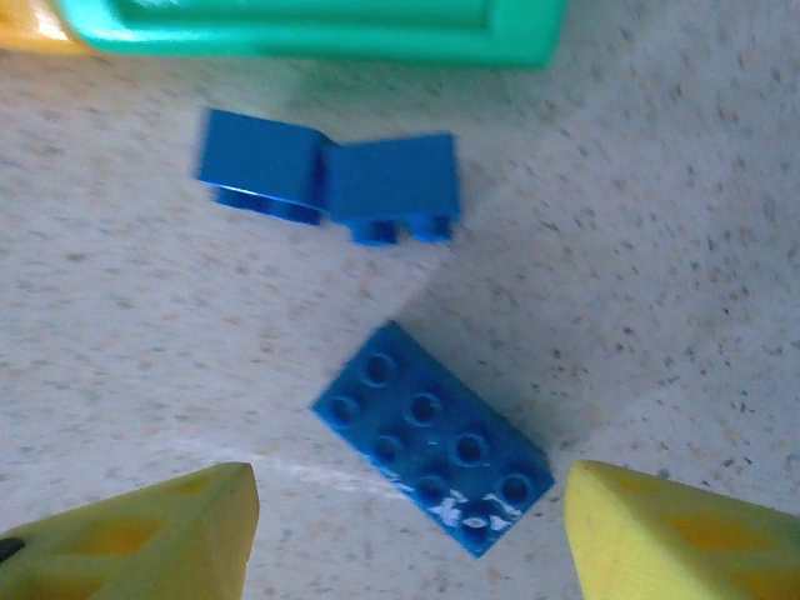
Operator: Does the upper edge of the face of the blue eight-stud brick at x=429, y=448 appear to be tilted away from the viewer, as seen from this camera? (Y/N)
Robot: N
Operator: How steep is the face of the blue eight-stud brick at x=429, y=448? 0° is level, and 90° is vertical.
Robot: 1 degree.
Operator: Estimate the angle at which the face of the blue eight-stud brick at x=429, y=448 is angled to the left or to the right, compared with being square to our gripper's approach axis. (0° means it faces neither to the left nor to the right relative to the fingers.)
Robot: Left by 8 degrees.
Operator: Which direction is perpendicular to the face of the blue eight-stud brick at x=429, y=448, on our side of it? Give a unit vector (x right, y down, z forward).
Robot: [-0.14, 0.08, -0.99]
